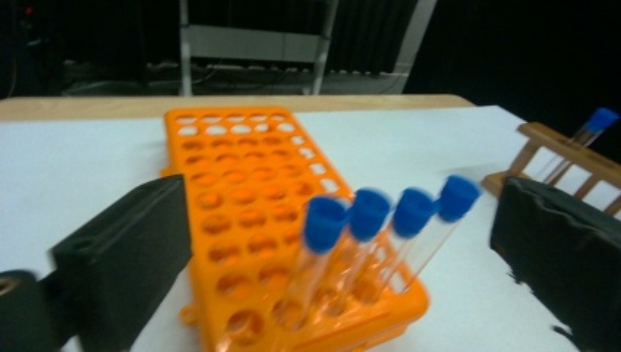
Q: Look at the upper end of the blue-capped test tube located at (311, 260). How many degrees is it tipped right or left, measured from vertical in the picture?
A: Right by 20 degrees
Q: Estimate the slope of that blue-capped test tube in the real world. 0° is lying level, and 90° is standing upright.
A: 88 degrees
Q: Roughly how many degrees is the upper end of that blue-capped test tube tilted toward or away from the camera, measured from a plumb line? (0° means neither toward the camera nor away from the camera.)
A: Toward by 1 degree
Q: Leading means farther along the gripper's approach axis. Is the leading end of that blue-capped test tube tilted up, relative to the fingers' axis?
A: No
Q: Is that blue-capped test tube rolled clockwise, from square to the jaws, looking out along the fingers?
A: Yes
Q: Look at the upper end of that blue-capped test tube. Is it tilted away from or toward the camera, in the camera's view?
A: Toward
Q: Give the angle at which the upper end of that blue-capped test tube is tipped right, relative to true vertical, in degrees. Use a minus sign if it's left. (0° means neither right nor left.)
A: 2
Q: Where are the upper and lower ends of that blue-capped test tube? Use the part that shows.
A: (333, 198) and (286, 329)
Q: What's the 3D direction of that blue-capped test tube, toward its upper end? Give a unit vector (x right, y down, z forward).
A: (0.21, -0.77, -0.60)
